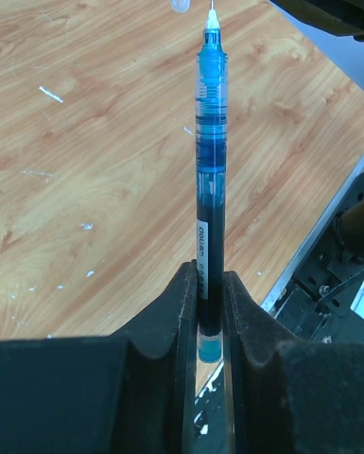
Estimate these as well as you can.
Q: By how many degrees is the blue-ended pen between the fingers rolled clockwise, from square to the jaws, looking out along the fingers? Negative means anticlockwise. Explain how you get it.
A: Ends: upper <212, 4>; lower <209, 361>
Axis, lower to upper (right, down, forward): [-0.02, -0.94, -0.34]
Fingers: [0.08, -0.76, 0.65]
Result: -1
